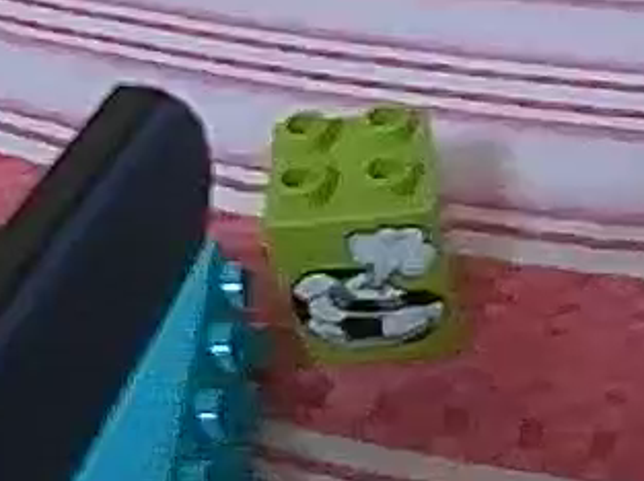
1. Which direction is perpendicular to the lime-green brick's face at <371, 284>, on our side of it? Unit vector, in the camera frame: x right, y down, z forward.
(-0.05, 0.66, -0.75)
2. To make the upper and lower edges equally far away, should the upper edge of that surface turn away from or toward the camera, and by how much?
Turn it away from the camera by 43°
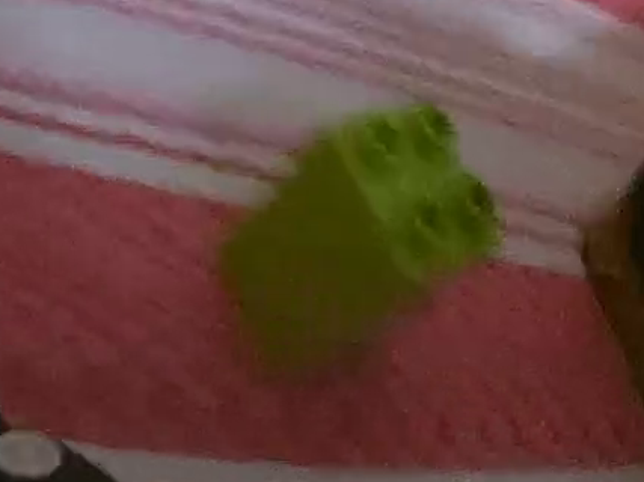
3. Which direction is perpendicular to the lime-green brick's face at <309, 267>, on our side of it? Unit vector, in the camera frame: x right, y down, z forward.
(-0.64, 0.16, -0.75)
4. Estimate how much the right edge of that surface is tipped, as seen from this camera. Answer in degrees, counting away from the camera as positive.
-41
